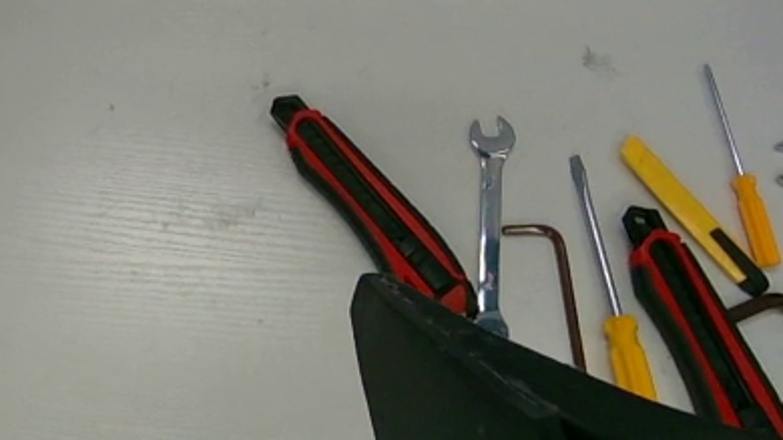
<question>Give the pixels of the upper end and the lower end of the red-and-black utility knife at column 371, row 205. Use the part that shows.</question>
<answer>column 273, row 101 and column 474, row 314</answer>
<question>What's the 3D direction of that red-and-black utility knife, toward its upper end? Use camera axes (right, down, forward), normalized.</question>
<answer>x=-0.67, y=-0.73, z=0.15</answer>
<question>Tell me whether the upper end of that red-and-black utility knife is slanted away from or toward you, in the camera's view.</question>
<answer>away from me</answer>
